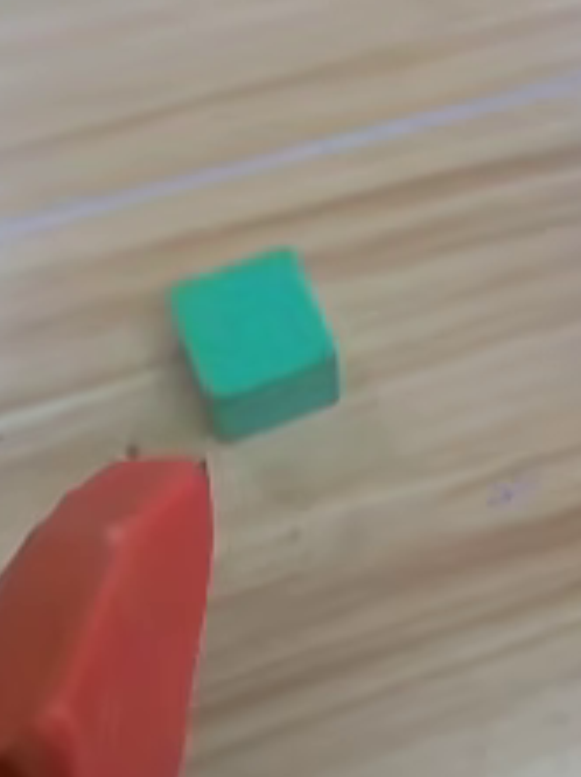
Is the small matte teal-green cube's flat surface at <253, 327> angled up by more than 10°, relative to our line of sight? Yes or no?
Yes
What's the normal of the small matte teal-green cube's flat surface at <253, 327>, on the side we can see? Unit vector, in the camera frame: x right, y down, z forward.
x=-0.05, y=-0.37, z=-0.93
